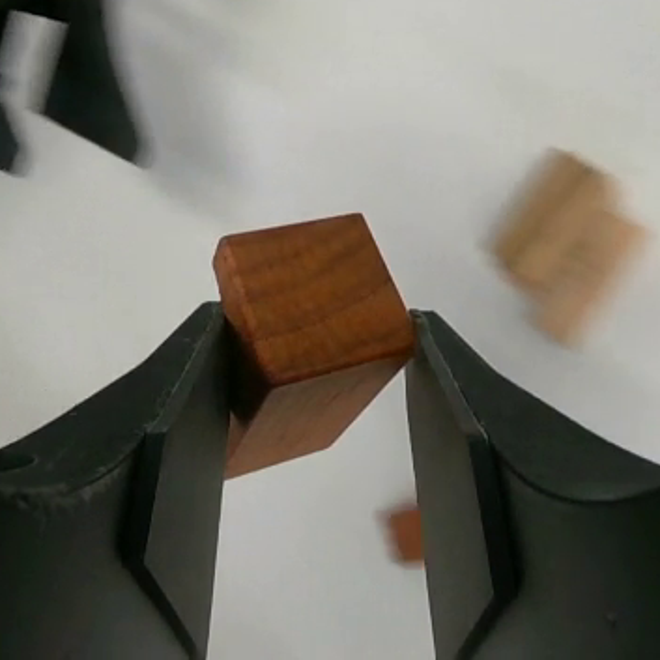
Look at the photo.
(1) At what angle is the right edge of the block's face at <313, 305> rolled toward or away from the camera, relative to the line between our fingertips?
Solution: 11° away from the camera
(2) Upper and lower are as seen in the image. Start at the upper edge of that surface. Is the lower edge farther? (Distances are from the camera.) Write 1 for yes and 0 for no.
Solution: 0
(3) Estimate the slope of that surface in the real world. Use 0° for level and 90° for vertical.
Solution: 44°
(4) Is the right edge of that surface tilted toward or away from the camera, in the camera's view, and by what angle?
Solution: 11° away from the camera
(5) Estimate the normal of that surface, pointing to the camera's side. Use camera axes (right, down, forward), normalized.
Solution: x=0.19, y=-0.45, z=-0.87
